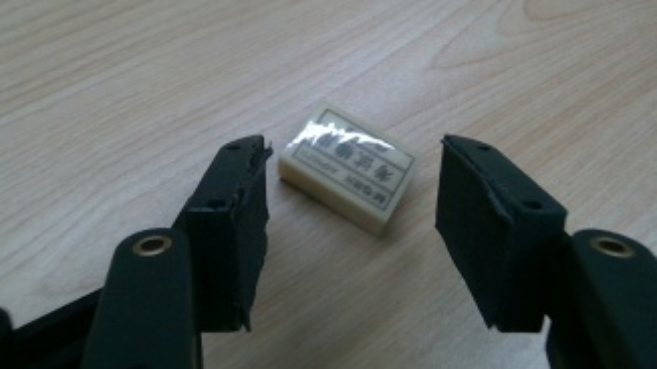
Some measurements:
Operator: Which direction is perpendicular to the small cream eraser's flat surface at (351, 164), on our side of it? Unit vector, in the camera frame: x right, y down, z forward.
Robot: x=0.15, y=-0.28, z=-0.95
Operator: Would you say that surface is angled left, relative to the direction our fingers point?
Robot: nope
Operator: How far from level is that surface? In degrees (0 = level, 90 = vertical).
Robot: 7°
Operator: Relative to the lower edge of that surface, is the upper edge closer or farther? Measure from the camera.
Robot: farther
